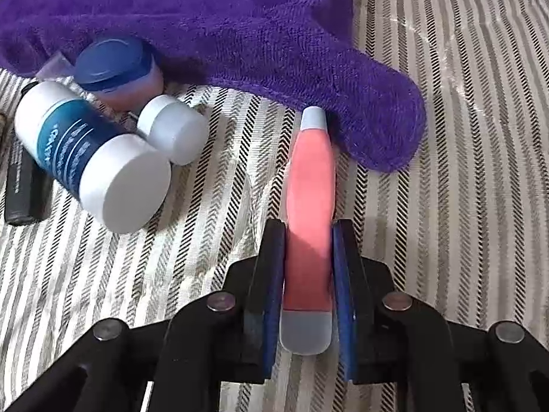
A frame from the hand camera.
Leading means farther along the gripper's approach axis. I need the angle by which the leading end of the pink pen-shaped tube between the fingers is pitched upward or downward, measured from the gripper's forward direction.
44° up

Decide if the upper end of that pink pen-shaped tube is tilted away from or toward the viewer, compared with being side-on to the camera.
away

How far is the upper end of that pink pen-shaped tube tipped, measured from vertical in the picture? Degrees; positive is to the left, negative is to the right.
-2

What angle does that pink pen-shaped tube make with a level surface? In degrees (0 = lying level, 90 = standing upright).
2°

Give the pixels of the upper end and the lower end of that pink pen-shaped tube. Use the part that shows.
x=314, y=106 and x=304, y=355

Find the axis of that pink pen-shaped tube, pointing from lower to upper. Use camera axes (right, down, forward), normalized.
x=0.08, y=-0.93, z=0.35

